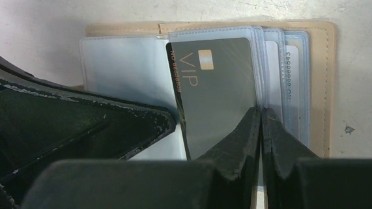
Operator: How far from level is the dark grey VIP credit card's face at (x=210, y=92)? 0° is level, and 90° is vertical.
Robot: 0°
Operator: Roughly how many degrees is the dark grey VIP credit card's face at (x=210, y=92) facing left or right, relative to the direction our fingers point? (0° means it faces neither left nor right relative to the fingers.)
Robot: 20° left
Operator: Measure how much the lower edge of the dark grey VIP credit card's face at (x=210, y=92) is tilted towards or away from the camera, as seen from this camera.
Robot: 21° away from the camera
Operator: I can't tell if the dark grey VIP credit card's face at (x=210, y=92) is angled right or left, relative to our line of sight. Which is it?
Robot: left
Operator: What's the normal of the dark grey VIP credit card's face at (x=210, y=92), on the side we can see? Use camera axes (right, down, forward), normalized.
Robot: (-0.52, 0.36, -0.78)
